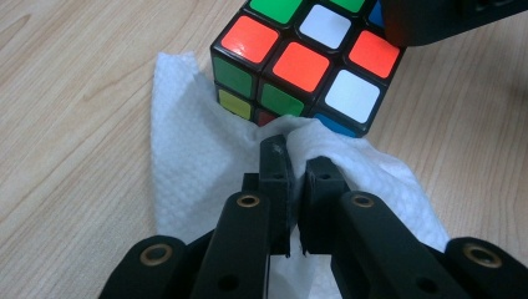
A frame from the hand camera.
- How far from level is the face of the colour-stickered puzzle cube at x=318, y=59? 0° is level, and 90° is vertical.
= 2°
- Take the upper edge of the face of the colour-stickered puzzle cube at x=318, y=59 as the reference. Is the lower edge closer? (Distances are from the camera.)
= Yes
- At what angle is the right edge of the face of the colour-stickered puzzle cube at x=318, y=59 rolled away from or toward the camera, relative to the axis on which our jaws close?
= 4° away
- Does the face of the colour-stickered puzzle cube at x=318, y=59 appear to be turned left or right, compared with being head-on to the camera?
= Right
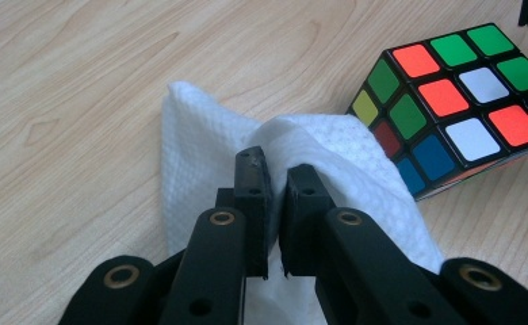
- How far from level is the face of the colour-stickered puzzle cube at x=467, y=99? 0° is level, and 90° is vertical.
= 0°
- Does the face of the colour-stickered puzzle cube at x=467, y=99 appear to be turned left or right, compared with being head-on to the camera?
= Right
